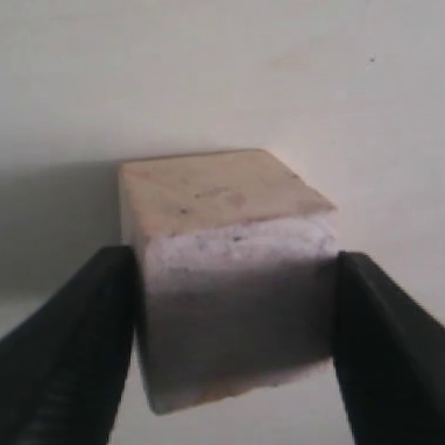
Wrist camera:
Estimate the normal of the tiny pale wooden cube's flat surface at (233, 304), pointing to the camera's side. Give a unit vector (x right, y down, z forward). x=0.24, y=0.33, z=-0.91
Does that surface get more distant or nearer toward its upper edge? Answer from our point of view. Nearer
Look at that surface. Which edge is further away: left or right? The right edge
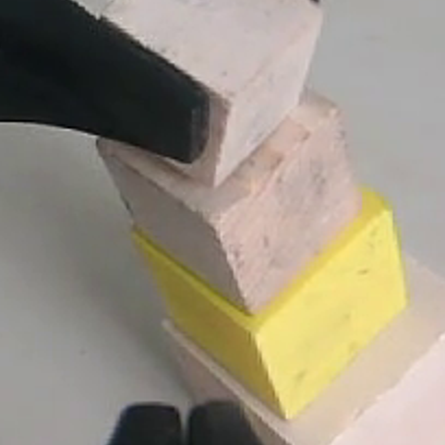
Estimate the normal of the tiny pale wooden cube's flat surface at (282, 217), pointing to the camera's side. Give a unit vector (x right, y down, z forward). x=0.67, y=0.48, z=-0.57
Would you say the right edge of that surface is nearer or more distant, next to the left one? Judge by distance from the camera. More distant
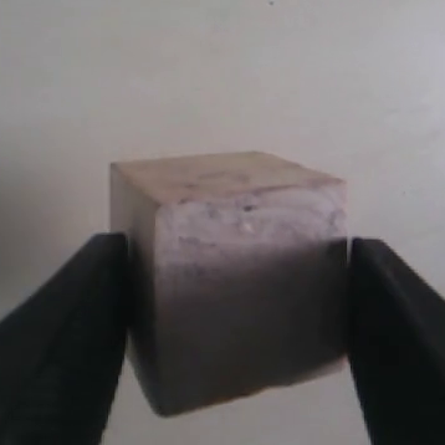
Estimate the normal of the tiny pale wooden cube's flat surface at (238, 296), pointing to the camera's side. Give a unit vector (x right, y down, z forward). x=0.32, y=0.23, z=-0.92
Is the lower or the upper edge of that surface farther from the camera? The lower edge
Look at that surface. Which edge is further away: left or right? The right edge
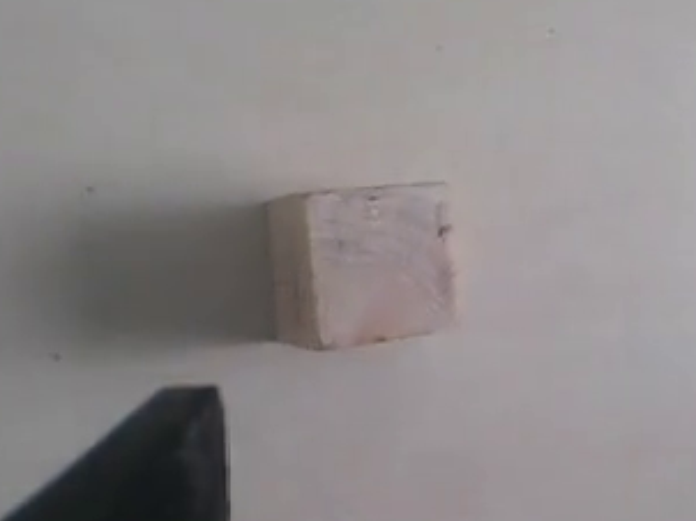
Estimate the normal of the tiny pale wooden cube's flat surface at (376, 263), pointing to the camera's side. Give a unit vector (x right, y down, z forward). x=0.31, y=-0.03, z=-0.95
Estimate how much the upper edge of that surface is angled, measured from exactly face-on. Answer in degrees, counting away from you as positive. 2
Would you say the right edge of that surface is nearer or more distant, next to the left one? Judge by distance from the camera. More distant
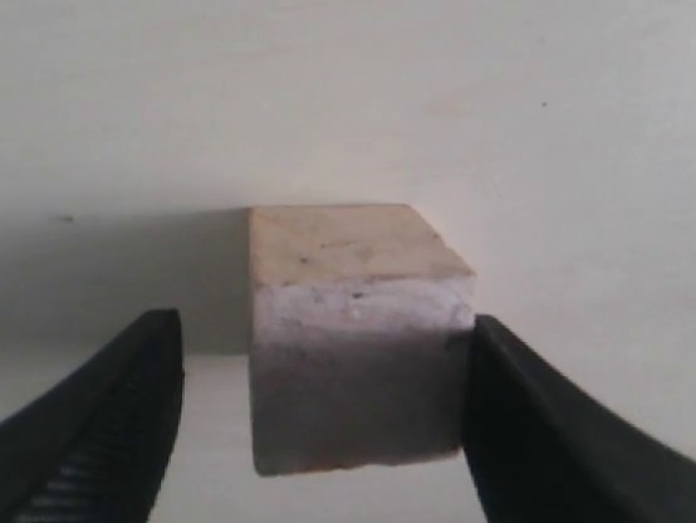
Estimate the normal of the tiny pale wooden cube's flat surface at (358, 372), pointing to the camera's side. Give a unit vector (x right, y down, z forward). x=0.17, y=0.35, z=-0.92
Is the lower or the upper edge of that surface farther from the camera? The lower edge
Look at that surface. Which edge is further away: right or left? The right edge
